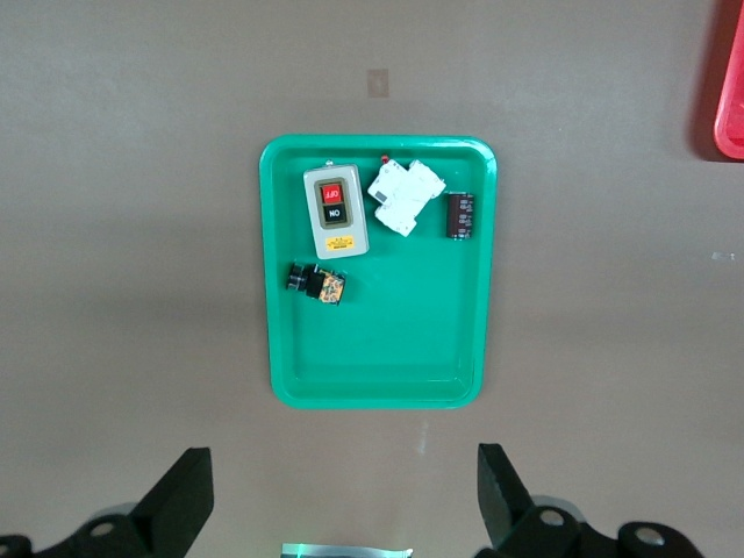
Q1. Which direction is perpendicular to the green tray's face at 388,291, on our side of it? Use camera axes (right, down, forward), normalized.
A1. (0.01, 0.27, -0.96)

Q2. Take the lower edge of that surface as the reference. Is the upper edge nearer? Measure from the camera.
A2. yes

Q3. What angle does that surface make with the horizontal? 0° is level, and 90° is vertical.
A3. 1°

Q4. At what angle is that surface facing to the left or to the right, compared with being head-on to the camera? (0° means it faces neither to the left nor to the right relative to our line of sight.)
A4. right by 3°

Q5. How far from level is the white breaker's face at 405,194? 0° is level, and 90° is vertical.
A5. 1°

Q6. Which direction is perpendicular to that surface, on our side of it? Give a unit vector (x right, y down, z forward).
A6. (0.03, 0.24, -0.97)

